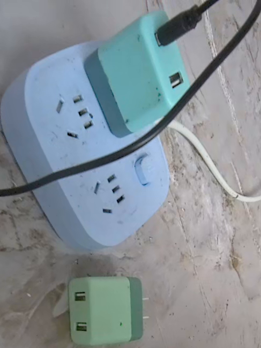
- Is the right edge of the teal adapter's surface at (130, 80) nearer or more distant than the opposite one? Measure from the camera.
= nearer
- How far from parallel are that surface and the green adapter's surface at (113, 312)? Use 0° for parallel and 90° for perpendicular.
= 84 deg
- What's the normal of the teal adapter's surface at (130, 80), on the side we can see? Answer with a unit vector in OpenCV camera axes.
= x=-0.56, y=0.35, z=-0.75
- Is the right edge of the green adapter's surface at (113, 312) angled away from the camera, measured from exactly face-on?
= yes
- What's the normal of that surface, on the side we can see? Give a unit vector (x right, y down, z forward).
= x=0.64, y=-0.23, z=-0.73
